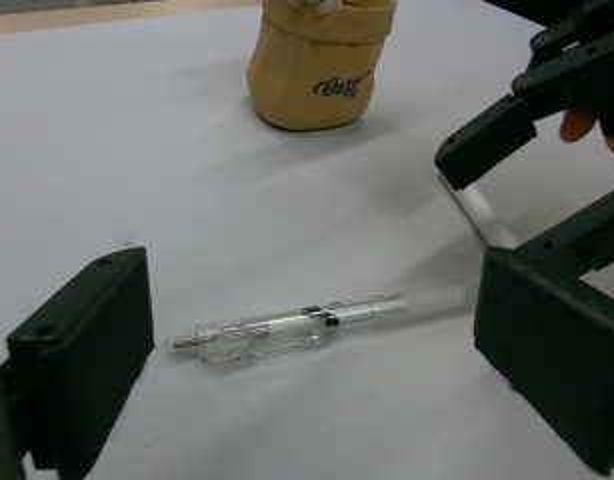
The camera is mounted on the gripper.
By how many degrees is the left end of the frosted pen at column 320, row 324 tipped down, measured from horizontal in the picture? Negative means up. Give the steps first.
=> Ends: left column 168, row 355; right column 477, row 292
Result: 12
